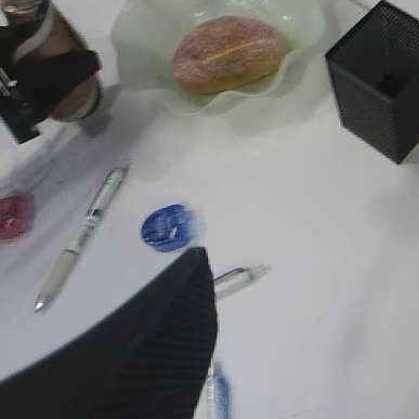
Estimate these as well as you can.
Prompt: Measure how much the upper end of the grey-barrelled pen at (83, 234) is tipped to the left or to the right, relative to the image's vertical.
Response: 31° right.

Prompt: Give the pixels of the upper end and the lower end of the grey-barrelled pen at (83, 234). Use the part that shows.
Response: (125, 163) and (37, 313)

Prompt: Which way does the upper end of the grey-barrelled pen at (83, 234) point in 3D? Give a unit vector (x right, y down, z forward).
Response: [0.42, -0.89, 0.21]

